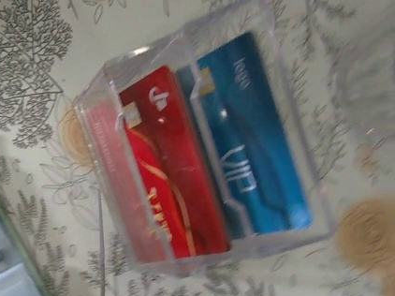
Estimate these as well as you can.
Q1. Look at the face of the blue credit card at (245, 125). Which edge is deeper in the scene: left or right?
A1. left

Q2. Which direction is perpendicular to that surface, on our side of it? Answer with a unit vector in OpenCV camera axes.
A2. (-0.45, 0.12, -0.88)

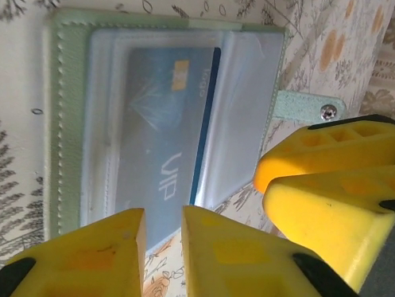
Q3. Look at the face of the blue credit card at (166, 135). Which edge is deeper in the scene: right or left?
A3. right

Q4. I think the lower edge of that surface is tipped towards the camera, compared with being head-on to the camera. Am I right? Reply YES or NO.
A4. NO

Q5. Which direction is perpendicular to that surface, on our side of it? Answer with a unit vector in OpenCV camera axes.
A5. (0.81, 0.35, -0.48)

